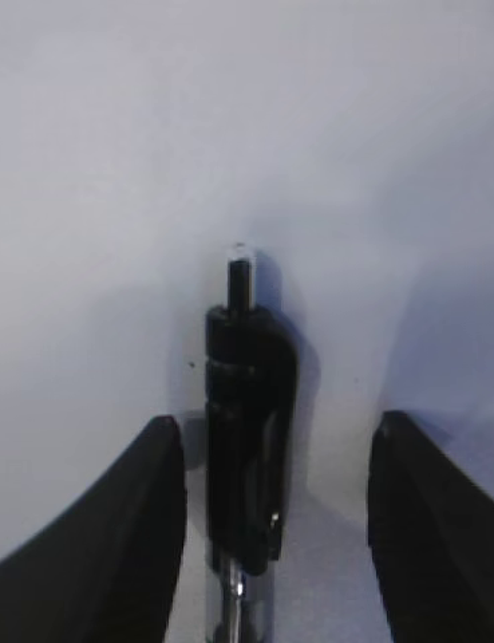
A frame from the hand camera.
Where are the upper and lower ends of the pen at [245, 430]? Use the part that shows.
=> [248, 244] and [242, 642]
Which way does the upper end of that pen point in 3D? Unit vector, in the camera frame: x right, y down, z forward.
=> x=0.01, y=-0.97, z=-0.24
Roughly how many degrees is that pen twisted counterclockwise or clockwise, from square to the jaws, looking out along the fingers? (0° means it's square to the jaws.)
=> 1° clockwise
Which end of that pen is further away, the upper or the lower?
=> lower
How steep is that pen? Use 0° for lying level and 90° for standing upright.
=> 3°
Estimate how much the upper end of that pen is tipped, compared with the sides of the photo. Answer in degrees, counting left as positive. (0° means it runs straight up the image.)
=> -1
